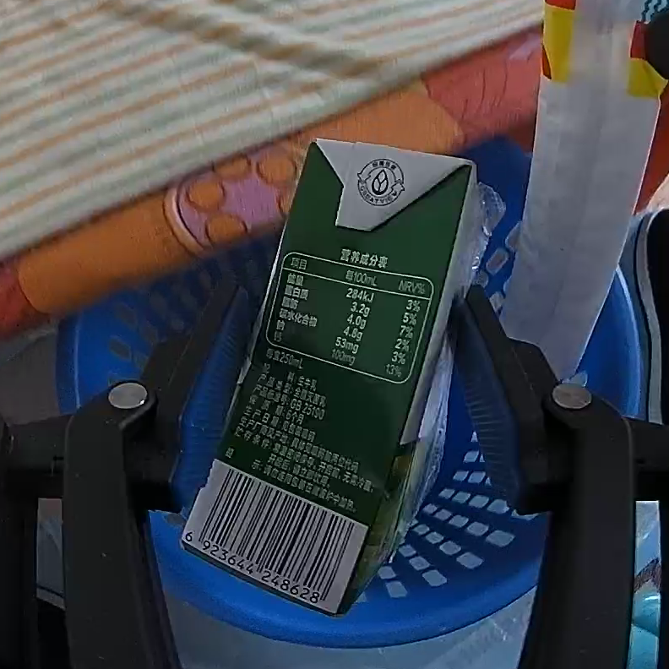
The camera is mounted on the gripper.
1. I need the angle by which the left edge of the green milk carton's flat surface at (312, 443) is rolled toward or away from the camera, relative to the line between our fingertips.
Away by 19°.
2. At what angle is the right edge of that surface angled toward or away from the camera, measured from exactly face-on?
Toward by 21°.
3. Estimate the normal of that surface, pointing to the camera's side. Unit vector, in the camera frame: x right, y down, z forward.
x=-0.32, y=-0.15, z=-0.93
